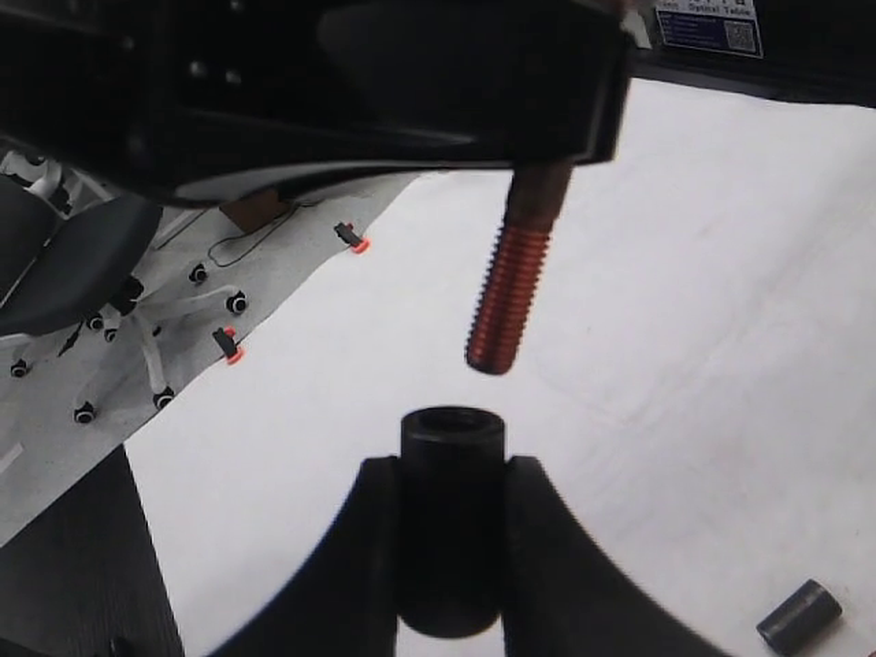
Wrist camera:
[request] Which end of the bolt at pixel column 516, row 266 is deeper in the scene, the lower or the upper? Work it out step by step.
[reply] Ends: upper column 547, row 155; lower column 486, row 373
Axis, lower to upper (right, down, forward): x=0.23, y=-0.92, z=-0.32
Result: The lower end
